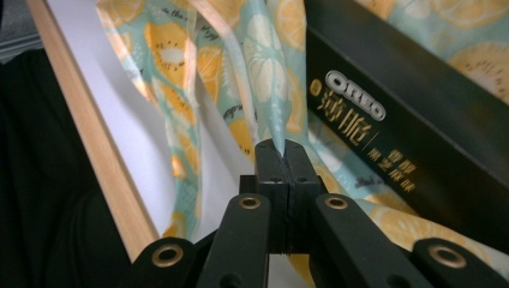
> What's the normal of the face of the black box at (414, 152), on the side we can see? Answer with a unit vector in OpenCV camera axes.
[-0.78, 0.46, -0.43]
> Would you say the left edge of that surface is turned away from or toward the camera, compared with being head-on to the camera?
Away.
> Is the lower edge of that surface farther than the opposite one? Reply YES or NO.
YES
